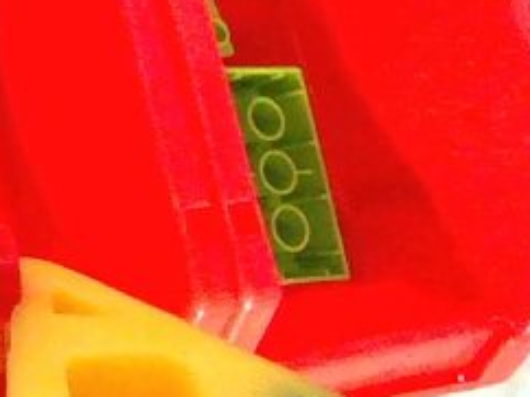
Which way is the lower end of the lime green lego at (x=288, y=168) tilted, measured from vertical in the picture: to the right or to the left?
Right.

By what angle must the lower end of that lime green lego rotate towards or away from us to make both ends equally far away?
Turn it 5° away from us.

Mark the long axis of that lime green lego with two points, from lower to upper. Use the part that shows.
(x=316, y=281) and (x=261, y=62)

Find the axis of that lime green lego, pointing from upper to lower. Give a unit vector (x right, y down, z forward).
x=0.19, y=0.98, z=-0.05

